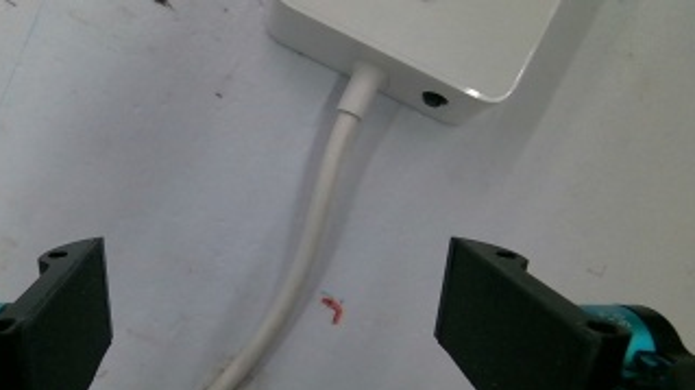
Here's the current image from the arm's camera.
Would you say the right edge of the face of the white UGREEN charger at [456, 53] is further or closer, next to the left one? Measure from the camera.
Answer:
Further.
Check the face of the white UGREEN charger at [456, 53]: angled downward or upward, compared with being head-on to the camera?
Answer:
Up.
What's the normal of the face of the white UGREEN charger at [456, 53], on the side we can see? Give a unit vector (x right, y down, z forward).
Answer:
x=0.21, y=-0.07, z=-0.98
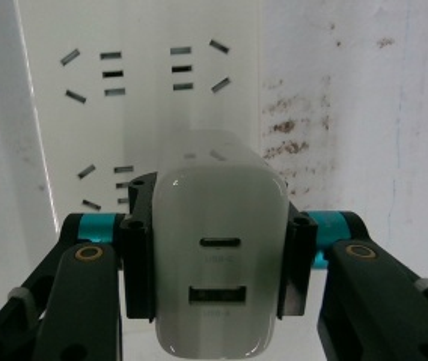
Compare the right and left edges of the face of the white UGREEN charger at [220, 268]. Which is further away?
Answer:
Right.
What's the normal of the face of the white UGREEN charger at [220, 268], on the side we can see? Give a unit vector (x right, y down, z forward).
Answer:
x=0.15, y=0.27, z=-0.95
